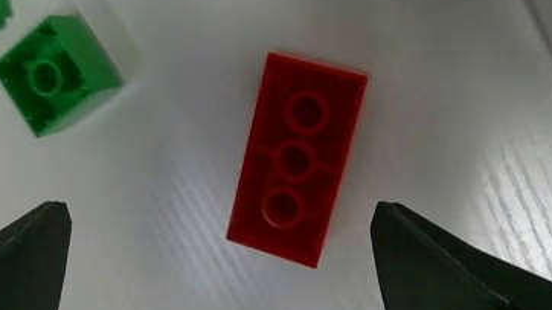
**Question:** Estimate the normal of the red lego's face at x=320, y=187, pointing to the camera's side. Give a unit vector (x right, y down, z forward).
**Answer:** [-0.23, 0.18, -0.96]

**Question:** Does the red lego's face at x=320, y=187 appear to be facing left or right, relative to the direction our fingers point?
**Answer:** Left.

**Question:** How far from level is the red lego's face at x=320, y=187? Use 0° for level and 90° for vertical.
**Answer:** 1°.

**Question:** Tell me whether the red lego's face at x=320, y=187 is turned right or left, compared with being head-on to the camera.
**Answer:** Left.

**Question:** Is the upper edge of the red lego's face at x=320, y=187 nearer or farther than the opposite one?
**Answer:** Nearer.

